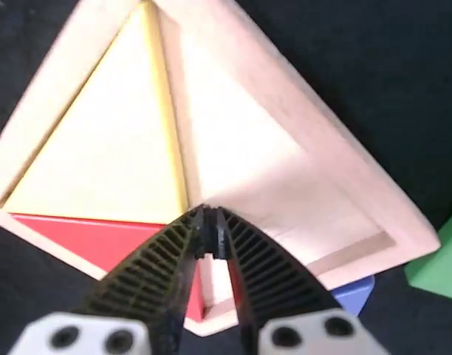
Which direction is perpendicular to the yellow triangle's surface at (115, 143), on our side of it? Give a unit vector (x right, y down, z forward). x=-0.13, y=0.65, z=-0.75
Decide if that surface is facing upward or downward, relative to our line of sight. down
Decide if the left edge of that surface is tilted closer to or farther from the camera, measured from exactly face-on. farther
